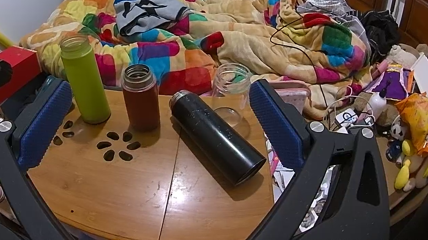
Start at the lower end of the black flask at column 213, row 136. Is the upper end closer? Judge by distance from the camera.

no

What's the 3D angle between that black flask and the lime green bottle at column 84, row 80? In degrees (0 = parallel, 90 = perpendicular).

88 degrees

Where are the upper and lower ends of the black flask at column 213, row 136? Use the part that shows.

column 175, row 94 and column 252, row 177

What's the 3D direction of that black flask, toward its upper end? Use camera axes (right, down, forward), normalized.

[-0.60, -0.63, 0.49]

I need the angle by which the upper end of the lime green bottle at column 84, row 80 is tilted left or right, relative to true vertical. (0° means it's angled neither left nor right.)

right by 1 degree

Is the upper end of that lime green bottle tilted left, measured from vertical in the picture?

yes

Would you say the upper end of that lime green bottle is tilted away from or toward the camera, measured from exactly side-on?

toward

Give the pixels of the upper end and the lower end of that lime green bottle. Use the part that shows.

column 72, row 36 and column 99, row 123

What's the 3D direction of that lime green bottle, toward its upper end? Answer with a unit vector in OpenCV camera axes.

[0.05, -0.69, -0.73]

